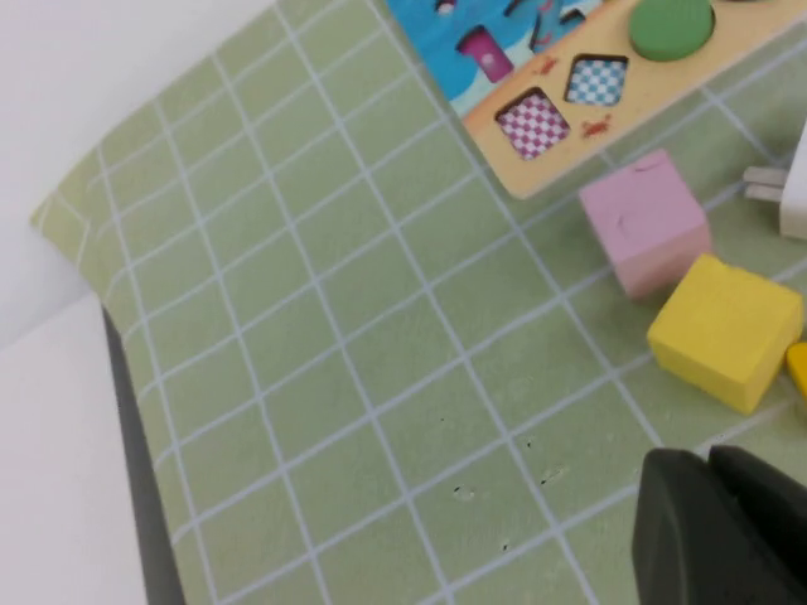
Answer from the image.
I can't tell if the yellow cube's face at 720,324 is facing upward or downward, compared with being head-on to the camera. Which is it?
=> upward
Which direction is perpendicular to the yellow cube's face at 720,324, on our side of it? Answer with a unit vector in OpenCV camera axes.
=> x=-0.43, y=-0.39, z=-0.82
